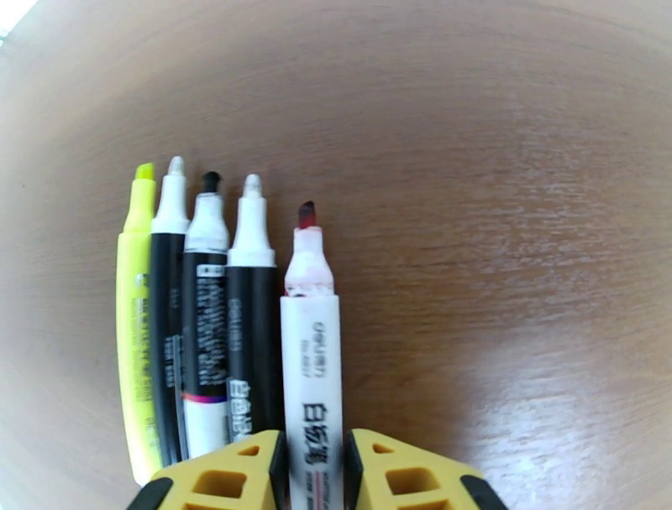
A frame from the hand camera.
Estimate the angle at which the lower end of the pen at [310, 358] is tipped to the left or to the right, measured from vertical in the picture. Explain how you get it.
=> Ends: lower [314, 509]; upper [308, 201]
Result: Right by 1 degree.
